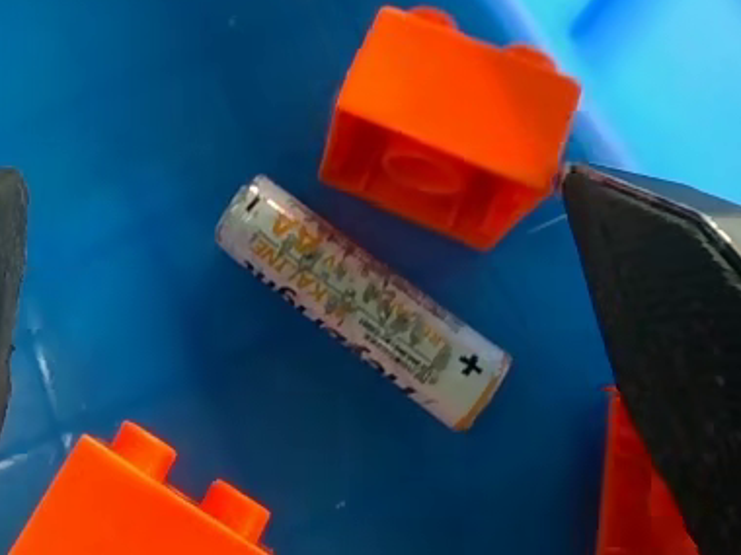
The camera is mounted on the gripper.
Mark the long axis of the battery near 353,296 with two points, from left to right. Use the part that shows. 231,201 and 488,402
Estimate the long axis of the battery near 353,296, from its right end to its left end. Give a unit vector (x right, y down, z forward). (-0.79, -0.60, 0.06)
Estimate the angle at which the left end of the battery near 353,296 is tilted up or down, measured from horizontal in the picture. up by 38 deg
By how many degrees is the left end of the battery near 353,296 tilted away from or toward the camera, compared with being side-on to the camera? away by 4 deg
